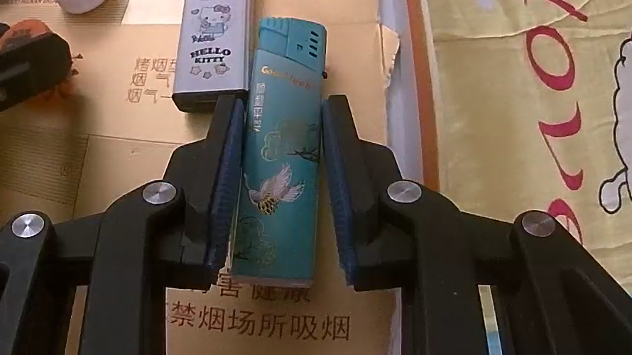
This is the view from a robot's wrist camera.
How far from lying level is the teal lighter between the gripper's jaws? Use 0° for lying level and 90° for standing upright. 5 deg
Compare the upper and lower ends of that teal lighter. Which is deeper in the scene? Upper
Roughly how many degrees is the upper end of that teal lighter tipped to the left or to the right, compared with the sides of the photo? Right by 5 deg
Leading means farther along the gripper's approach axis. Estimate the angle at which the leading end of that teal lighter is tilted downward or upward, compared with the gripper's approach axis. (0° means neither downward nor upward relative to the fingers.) Up by 42 deg
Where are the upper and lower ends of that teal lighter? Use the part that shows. (294, 18) and (271, 285)
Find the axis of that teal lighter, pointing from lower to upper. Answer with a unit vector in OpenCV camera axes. [0.05, -0.98, 0.17]
